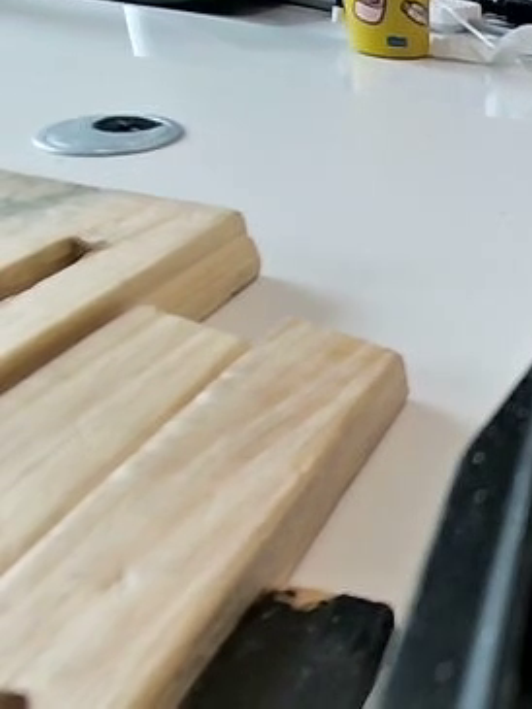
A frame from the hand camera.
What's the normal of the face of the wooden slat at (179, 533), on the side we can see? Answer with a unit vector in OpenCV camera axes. [-0.15, -0.78, -0.61]
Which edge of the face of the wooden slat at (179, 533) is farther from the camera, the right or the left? left
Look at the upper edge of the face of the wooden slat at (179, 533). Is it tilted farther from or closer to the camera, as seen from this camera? farther
